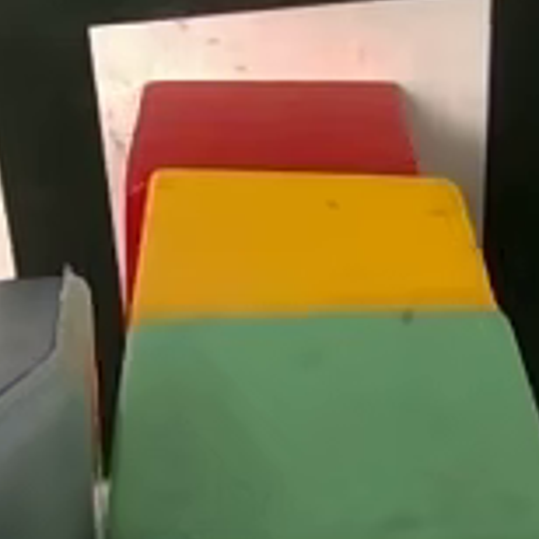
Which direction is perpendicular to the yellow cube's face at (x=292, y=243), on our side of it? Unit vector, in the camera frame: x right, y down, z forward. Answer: x=0.01, y=-0.90, z=-0.44
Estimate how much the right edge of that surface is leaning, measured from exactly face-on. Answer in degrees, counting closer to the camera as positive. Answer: -3
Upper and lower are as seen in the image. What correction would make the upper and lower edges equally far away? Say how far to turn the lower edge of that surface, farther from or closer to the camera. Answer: turn it farther from the camera by 65 degrees
